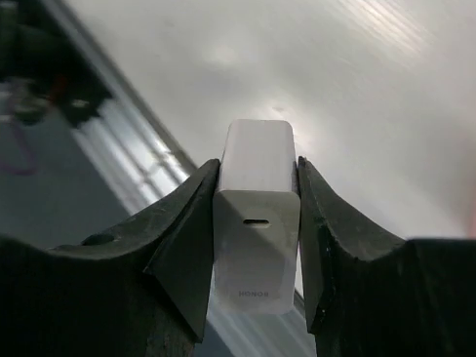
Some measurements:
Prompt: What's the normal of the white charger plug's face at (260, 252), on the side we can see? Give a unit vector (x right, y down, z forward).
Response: (-0.09, 0.49, -0.87)

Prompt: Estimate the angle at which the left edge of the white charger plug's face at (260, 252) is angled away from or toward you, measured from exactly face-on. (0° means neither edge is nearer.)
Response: 2 deg away.

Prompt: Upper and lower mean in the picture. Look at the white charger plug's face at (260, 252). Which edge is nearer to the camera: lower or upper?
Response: Upper.

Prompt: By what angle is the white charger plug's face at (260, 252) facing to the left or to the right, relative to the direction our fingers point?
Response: 0 deg.

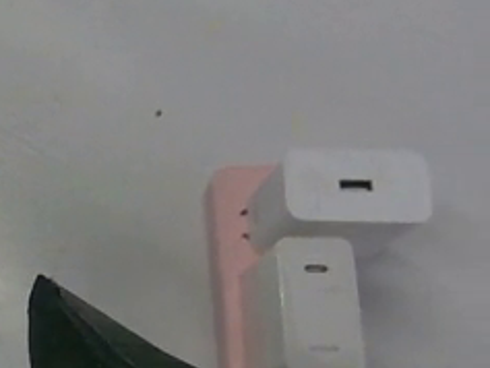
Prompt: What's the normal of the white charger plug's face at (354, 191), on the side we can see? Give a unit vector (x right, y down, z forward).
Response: (0.24, -0.35, -0.91)

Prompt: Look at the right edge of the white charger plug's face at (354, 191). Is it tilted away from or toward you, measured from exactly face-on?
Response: Away.

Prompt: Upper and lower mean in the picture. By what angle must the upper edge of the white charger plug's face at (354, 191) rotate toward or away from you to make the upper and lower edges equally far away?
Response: Turn it 21 deg toward me.

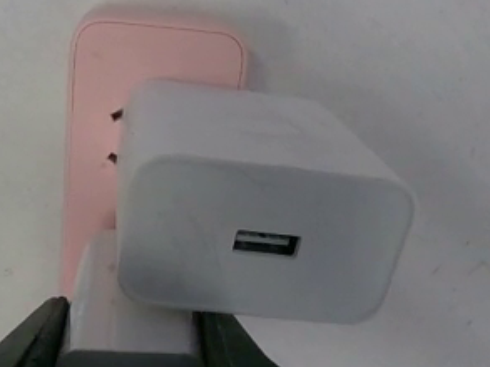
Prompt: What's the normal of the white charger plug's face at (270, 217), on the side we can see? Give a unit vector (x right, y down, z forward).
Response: (0.18, 0.36, -0.92)

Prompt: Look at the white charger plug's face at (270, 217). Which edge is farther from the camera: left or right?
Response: Right.

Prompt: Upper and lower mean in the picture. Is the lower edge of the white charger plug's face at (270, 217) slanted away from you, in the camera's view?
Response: Yep.

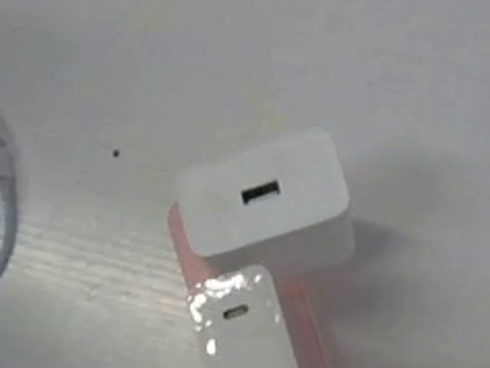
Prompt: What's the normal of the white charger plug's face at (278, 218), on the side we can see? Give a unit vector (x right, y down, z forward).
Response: (-0.17, -0.34, -0.92)

